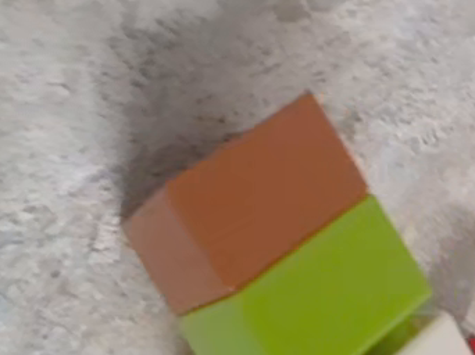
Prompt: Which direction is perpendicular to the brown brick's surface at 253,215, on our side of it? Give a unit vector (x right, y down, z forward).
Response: x=0.20, y=-0.23, z=-0.95

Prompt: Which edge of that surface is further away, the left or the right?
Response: the right edge

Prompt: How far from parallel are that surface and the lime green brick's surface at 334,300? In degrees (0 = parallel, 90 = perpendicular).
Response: 7°

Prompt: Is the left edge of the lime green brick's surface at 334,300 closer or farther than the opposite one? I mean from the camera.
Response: closer

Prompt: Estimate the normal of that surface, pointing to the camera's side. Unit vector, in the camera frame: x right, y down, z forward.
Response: x=0.28, y=-0.13, z=-0.95

